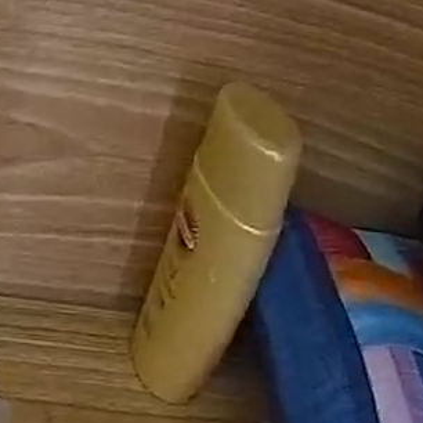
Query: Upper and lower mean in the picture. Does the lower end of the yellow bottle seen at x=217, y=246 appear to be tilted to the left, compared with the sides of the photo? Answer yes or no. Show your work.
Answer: Ends: lower x=155, y=395; upper x=268, y=93
Result: yes
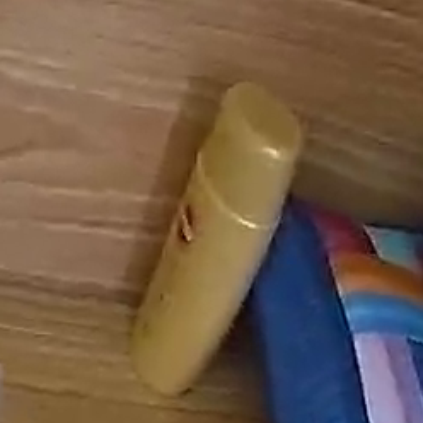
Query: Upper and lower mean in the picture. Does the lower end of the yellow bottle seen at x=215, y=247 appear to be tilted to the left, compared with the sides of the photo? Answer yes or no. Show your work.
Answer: Ends: lower x=143, y=396; upper x=279, y=94
Result: yes
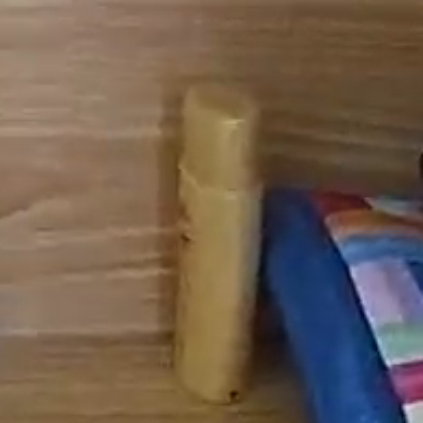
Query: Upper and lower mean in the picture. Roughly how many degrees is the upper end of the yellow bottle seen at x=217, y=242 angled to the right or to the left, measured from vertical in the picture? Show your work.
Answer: Ends: upper x=220, y=84; lower x=210, y=401
Result: to the right by 2°
